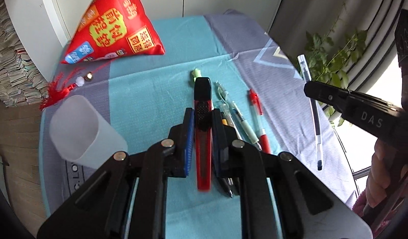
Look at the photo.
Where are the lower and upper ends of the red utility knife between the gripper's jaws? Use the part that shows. 204,190 and 202,77
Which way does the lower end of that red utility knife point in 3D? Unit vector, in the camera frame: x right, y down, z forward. [0.01, 1.00, -0.08]
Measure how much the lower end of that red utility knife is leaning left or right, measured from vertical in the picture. Right by 1 degree
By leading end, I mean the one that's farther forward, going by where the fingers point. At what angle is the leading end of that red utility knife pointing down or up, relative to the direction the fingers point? Up by 53 degrees
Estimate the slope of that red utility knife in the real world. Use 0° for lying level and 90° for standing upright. 18 degrees
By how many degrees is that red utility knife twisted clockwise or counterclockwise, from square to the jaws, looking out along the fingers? Counterclockwise by 1 degree
